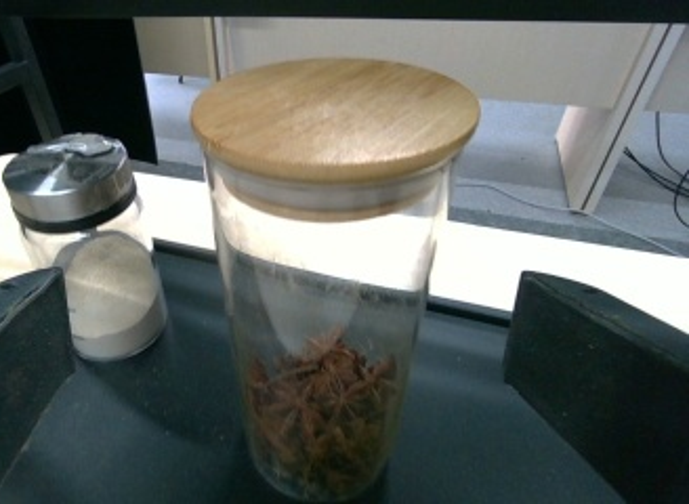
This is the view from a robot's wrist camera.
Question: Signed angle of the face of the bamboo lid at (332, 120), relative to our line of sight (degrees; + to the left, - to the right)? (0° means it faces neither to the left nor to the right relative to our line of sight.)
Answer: -4

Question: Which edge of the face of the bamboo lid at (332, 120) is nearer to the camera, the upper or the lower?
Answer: Lower.

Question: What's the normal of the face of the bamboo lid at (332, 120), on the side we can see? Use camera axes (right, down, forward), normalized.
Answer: x=0.07, y=-0.76, z=-0.64

